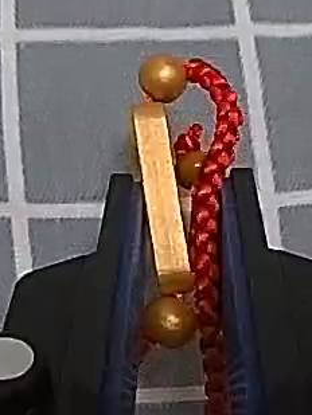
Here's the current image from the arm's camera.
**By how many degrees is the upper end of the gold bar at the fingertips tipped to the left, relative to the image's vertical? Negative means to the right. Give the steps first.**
Ends: upper <145, 101>; lower <177, 295>
Result: 9

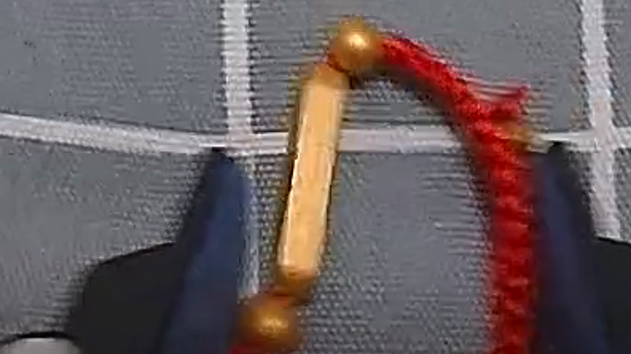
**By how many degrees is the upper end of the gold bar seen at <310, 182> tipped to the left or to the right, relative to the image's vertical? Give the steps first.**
Ends: upper <326, 63>; lower <293, 301>
Result: 8° to the right

